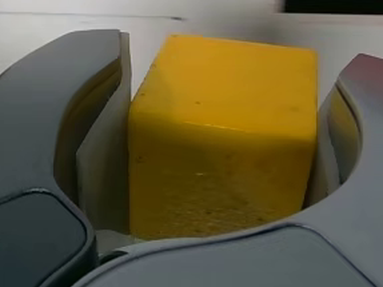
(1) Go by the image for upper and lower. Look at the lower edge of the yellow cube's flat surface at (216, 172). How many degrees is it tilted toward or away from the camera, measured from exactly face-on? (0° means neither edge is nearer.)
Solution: 34 degrees away.
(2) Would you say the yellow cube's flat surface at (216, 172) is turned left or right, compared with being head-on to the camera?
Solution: Left.
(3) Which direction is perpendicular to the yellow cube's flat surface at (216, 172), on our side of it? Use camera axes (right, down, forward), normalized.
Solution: (-0.17, 0.51, -0.84)
